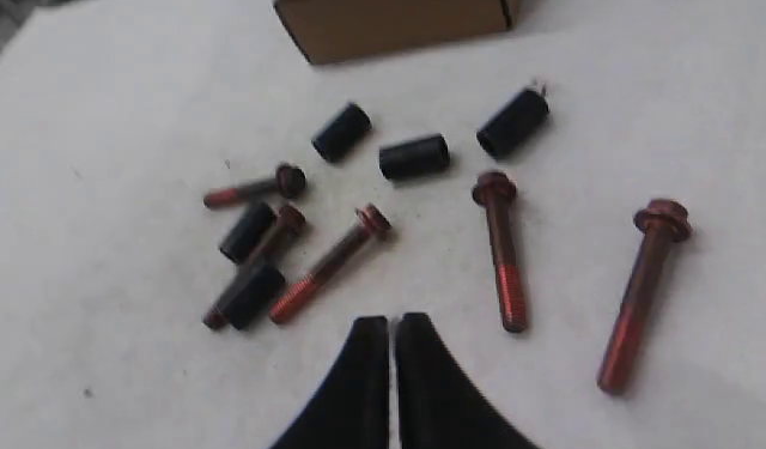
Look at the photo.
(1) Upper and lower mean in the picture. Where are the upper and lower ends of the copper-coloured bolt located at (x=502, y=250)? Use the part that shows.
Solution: (x=491, y=171) and (x=515, y=332)
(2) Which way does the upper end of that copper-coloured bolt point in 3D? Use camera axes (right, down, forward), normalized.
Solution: x=0.01, y=-0.80, z=0.60
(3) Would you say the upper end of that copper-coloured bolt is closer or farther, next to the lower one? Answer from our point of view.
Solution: Farther.
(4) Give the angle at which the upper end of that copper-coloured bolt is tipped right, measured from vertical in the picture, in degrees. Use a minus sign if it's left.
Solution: -9
